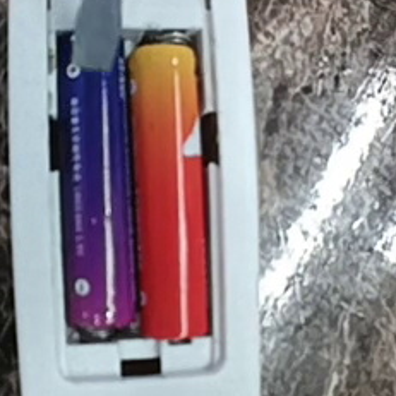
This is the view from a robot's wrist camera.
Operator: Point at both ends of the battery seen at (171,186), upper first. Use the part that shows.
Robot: (163,34) and (178,340)
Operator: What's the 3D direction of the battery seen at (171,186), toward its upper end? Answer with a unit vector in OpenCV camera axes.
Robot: x=-0.05, y=-1.00, z=0.01
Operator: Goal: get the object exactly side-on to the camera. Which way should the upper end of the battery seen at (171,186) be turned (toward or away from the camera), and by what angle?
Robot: turn it 2 degrees toward the camera
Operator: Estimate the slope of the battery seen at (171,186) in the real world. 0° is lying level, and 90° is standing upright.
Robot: 1 degree
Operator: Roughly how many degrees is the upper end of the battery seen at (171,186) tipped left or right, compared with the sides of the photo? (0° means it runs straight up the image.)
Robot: 3 degrees left
